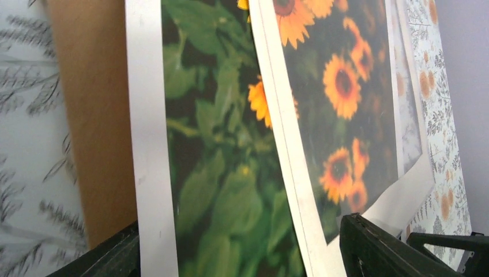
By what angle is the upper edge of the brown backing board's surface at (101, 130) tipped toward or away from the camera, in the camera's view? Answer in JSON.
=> {"direction": "away", "degrees": 5}
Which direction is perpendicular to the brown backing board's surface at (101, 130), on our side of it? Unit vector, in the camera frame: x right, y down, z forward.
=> (0.60, -0.07, -0.80)
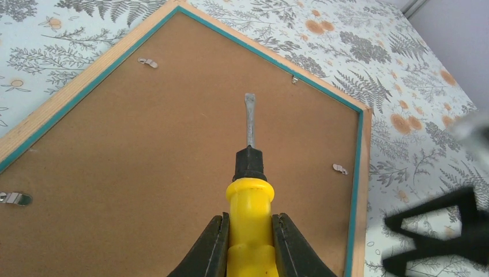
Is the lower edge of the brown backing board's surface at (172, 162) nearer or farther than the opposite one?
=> Nearer
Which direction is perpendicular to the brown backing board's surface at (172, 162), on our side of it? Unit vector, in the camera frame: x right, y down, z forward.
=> (0.34, -0.47, -0.82)
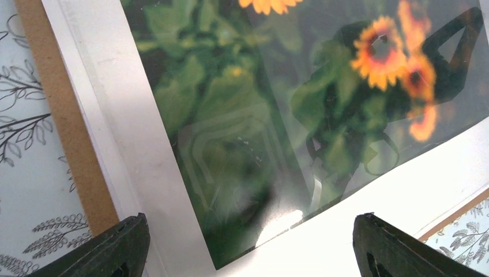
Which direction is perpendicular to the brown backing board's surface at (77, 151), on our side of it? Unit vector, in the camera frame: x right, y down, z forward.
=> (0.35, -0.03, -0.94)
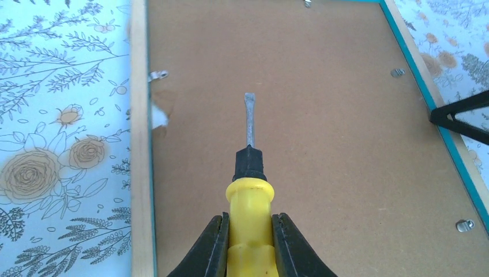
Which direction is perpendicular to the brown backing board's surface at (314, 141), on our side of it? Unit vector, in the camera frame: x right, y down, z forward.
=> (0.22, -0.37, -0.90)
